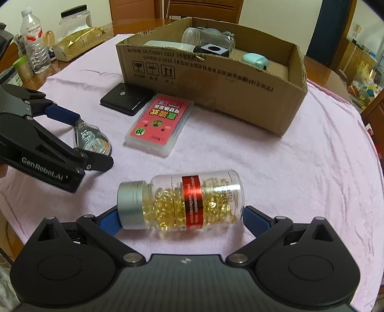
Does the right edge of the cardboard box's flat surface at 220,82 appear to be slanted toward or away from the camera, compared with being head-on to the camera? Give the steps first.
Normal (right, down, forward): [-0.42, 0.74, -0.53]
Result: Toward the camera.
